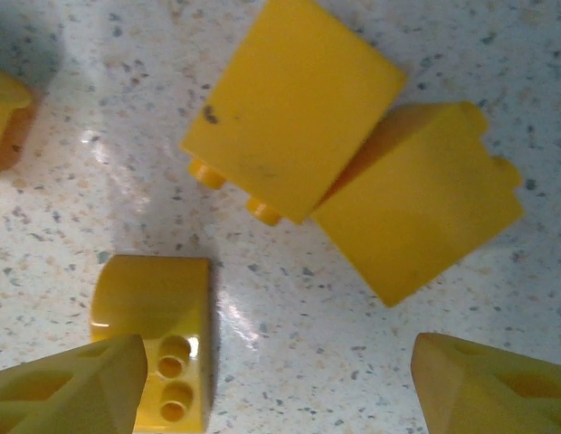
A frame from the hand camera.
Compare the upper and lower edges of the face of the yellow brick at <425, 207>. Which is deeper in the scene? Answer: Lower
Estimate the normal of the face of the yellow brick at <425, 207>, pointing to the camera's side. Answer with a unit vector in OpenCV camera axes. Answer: x=0.02, y=0.27, z=-0.96
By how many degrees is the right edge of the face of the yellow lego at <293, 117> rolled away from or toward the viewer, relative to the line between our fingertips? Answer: 0°
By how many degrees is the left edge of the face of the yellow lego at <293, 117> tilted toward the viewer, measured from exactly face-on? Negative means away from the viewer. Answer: 3
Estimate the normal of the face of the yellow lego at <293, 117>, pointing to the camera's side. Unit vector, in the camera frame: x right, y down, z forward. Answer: x=0.02, y=0.27, z=-0.96
